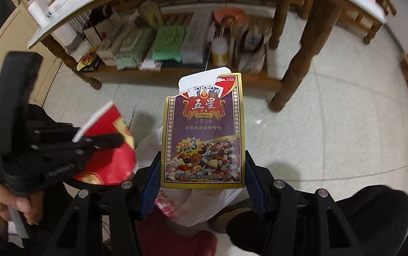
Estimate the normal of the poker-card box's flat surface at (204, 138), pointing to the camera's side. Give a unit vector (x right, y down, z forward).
x=-0.03, y=-0.21, z=-0.98
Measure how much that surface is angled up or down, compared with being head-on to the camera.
8 deg up
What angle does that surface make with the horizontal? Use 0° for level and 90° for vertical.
7 deg
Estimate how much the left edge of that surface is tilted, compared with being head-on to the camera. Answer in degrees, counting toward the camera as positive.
-2
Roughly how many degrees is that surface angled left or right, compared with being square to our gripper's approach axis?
2 deg left
